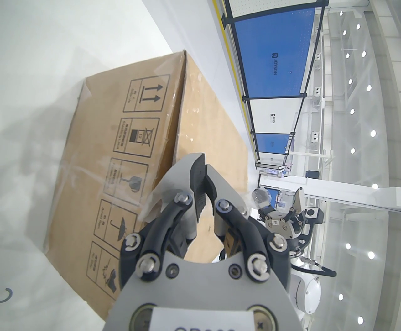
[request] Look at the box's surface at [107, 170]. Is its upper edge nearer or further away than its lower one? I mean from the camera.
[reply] further away
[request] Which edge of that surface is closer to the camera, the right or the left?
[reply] the right edge
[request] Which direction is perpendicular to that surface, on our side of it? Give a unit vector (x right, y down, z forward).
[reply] [-0.43, -0.16, -0.89]
